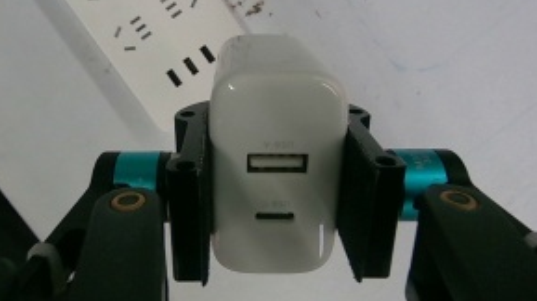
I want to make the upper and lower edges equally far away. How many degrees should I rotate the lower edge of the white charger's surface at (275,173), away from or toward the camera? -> Turn it 25 deg toward the camera.
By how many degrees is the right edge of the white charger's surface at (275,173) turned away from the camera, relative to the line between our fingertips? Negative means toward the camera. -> -1
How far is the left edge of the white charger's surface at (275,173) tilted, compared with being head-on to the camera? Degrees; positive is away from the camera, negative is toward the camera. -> -6
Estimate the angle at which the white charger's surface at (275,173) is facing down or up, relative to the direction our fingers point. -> 1 deg up.
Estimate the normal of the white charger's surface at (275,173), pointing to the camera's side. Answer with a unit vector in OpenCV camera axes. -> (0.08, 0.37, -0.93)
